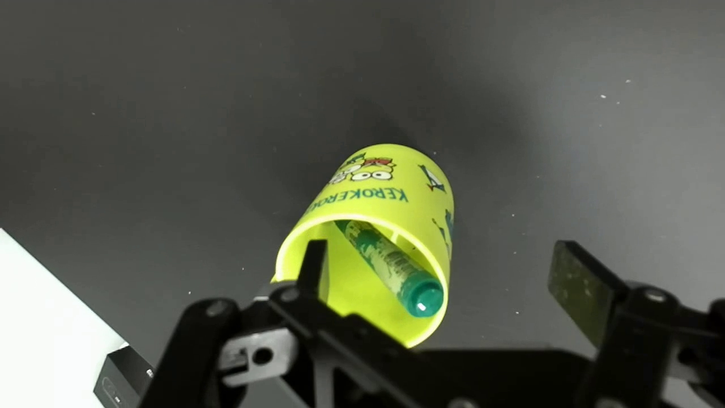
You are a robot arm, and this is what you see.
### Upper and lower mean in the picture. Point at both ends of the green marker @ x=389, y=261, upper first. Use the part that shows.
x=342, y=214 and x=438, y=310

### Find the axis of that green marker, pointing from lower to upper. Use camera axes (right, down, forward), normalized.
[-0.38, -0.32, 0.87]

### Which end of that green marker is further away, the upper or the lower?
The upper end

